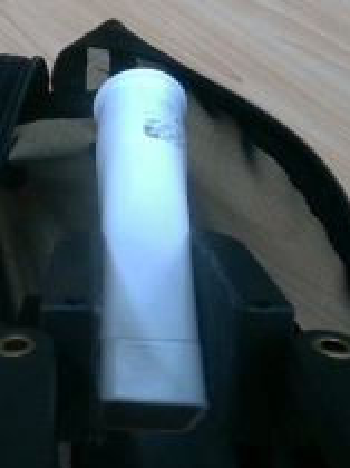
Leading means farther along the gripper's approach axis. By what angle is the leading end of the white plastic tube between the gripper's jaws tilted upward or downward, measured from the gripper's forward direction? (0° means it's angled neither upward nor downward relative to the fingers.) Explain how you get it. Ends: upper (x=139, y=69); lower (x=154, y=429)
Axis, lower to upper (right, down, forward): [-0.06, -0.86, 0.50]
Fingers: [-0.16, -0.28, 0.95]
Result: Up by 43 degrees.
